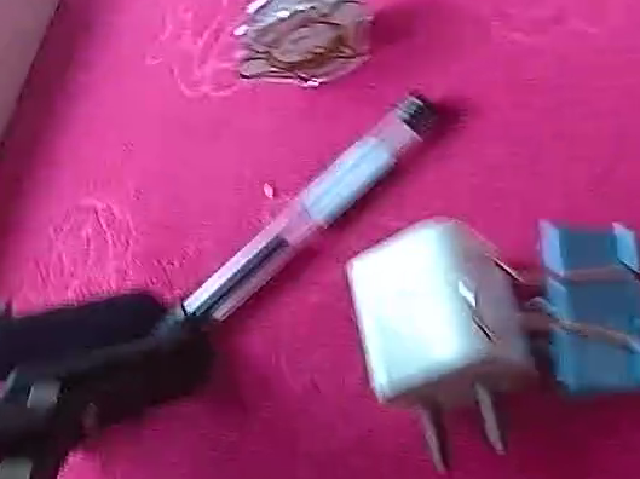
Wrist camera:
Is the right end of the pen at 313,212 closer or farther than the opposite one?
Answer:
Closer.
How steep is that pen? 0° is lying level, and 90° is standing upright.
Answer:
1 deg.
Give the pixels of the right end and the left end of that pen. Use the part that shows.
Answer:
433,102 and 193,324
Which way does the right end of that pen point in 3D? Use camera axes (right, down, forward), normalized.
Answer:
[0.72, -0.65, -0.24]
